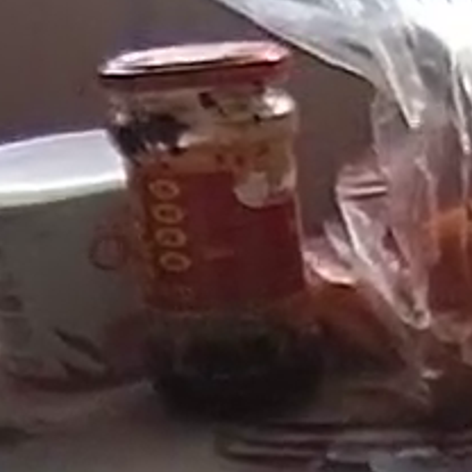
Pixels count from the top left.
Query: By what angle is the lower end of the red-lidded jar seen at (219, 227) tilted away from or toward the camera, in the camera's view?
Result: 14° away
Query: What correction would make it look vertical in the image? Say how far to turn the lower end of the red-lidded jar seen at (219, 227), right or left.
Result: Turn it 8° left
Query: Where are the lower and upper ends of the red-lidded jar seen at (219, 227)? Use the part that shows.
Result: (244, 412) and (192, 44)
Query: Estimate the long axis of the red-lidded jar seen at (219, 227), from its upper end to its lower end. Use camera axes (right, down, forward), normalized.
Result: x=0.11, y=0.96, z=0.25
